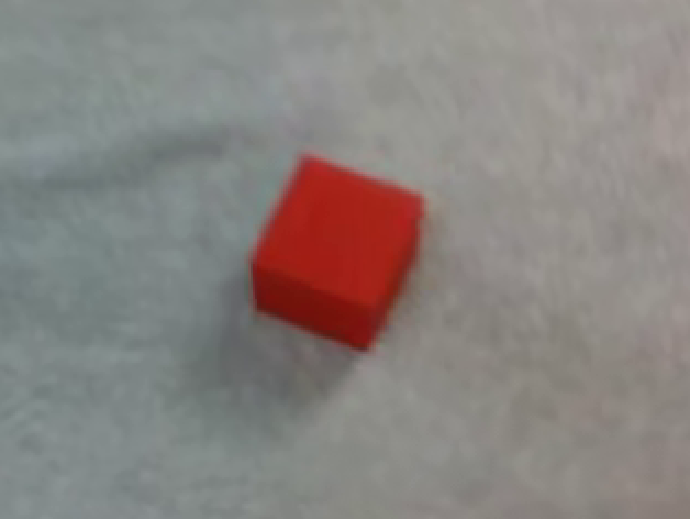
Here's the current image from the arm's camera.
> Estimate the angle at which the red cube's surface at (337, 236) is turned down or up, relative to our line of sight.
24° up
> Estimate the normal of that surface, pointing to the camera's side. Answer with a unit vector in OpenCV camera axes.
x=0.03, y=-0.40, z=-0.92
